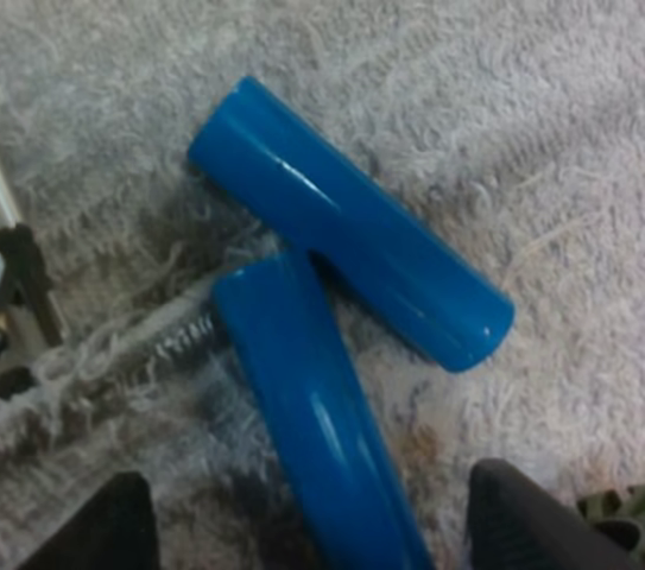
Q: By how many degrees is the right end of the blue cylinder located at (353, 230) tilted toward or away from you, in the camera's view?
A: 9° away
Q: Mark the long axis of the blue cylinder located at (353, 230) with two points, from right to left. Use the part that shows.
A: (492, 352) and (216, 109)
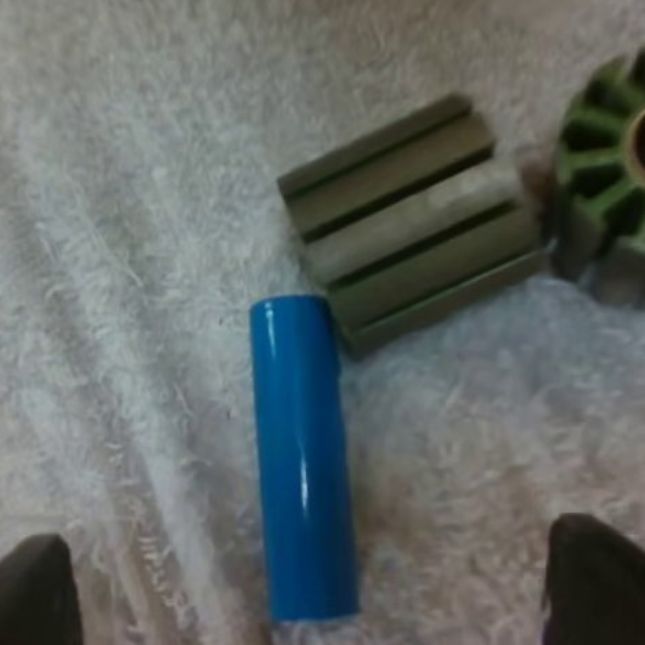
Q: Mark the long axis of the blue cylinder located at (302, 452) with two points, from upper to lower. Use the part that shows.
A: (289, 296) and (315, 620)
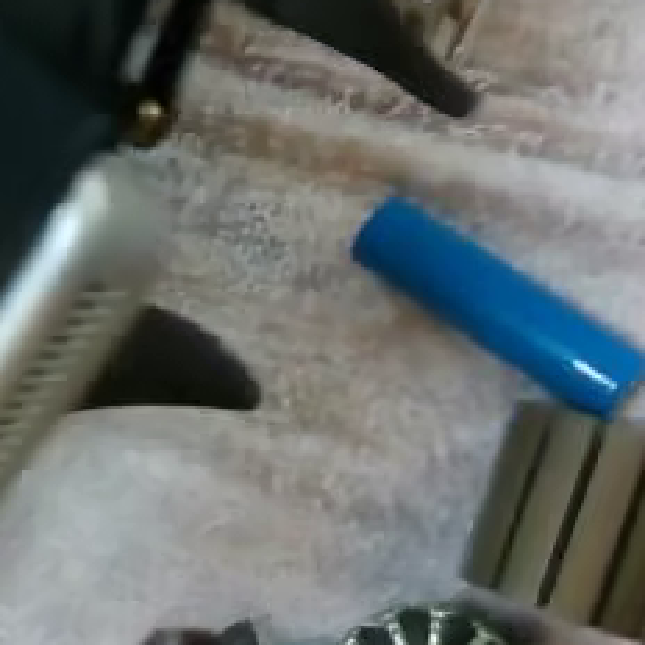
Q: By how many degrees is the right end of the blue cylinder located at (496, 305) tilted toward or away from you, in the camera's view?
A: 15° toward
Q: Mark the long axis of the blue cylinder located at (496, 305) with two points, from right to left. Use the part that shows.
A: (627, 400) and (372, 216)
